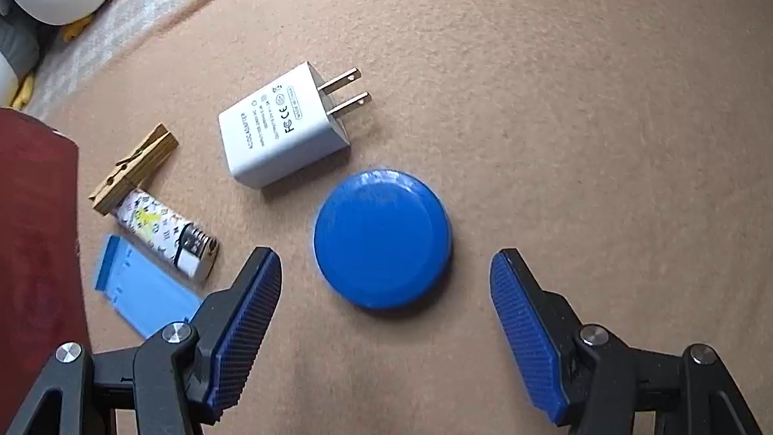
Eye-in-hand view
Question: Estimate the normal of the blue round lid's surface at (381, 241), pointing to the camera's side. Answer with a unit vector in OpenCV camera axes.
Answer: (-0.25, -0.14, -0.96)

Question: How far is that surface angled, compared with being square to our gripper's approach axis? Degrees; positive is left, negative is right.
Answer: 18

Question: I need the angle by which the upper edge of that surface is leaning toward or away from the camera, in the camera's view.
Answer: 5° away from the camera.

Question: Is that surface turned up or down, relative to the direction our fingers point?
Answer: Up.

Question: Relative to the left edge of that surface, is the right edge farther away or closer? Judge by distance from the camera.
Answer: Closer.

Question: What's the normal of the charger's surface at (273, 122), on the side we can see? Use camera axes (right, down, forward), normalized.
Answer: (-0.26, -0.14, -0.95)

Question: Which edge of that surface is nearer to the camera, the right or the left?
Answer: The right edge.

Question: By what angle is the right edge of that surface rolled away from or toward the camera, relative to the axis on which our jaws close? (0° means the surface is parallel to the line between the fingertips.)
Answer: 16° toward the camera.

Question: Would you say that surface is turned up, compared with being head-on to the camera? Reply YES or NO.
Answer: YES

